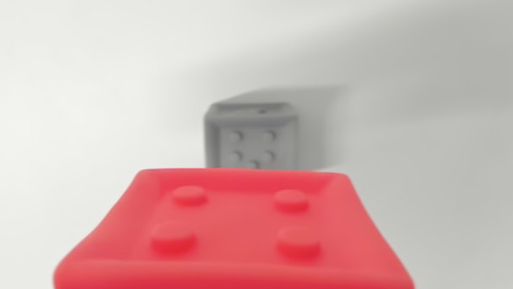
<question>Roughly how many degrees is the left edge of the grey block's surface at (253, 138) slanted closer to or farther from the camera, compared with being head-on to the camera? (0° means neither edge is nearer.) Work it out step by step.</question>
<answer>Normal (right, down, forward): (-0.03, 0.28, -0.96)
Result: 2 degrees farther from the camera</answer>
